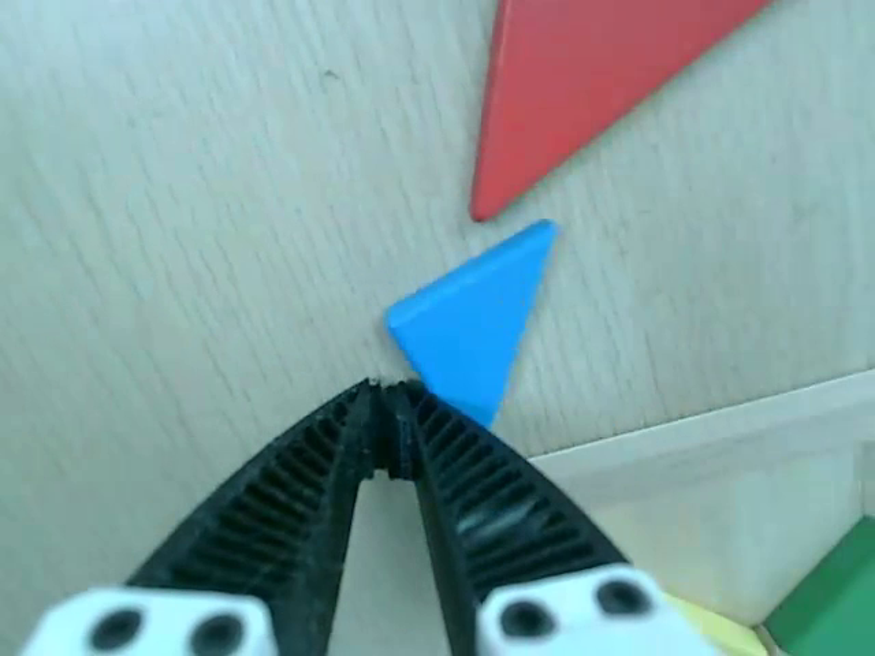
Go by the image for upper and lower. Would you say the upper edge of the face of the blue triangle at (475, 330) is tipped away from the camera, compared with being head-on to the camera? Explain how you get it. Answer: Normal (right, down, forward): [0.10, 0.33, -0.94]
Result: No.
